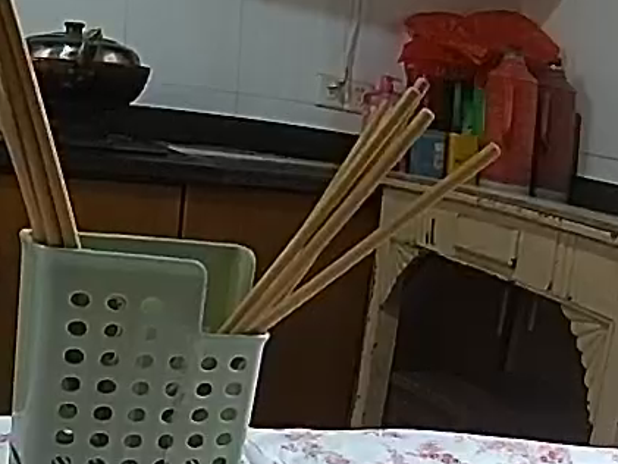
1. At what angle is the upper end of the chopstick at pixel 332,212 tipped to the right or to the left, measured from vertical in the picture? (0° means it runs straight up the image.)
38 deg right
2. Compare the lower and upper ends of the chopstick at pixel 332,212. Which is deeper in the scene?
upper
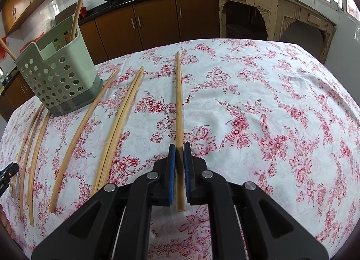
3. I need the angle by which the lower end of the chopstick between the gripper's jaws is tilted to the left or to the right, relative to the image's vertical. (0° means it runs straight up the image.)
1 deg right
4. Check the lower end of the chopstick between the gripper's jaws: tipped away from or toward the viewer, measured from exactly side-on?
toward
